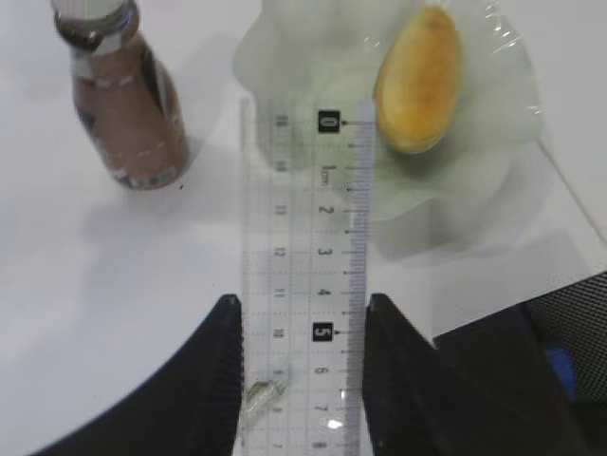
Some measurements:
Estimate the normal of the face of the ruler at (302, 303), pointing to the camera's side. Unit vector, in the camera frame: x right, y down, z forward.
[-0.02, 0.23, -0.97]
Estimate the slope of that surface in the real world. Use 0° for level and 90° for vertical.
34 deg
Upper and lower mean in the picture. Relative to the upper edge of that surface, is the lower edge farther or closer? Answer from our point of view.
farther
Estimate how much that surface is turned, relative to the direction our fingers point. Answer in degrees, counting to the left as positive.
2
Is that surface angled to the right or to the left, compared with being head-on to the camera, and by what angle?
left by 1 deg
